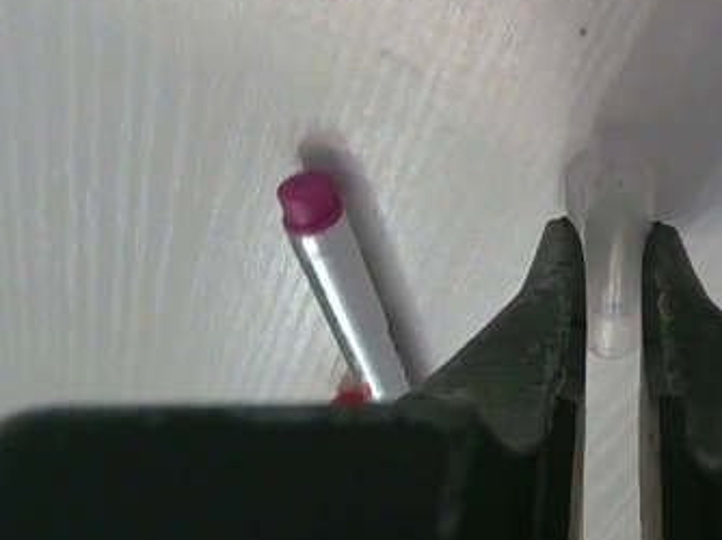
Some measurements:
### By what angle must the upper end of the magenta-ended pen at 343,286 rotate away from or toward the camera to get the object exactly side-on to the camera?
Turn it 44 degrees away from the camera

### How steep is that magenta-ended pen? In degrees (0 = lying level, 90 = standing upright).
2 degrees

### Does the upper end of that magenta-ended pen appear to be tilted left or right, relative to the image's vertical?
Left

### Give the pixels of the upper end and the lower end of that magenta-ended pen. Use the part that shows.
295,174 and 391,400

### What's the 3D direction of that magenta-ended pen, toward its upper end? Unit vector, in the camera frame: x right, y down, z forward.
[-0.28, -0.69, -0.67]

